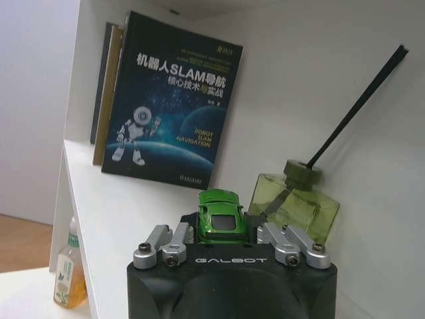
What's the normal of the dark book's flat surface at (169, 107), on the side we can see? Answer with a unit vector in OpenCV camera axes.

[0.19, 0.20, -0.96]

